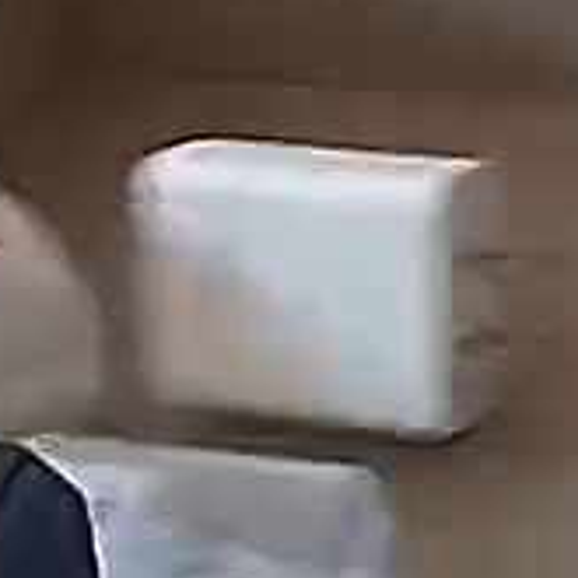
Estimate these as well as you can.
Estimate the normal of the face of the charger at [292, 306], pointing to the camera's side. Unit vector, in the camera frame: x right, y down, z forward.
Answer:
x=-0.44, y=0.28, z=-0.86
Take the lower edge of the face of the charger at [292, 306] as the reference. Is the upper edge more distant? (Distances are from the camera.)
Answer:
No.
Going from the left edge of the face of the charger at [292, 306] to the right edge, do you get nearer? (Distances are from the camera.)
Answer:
Yes.
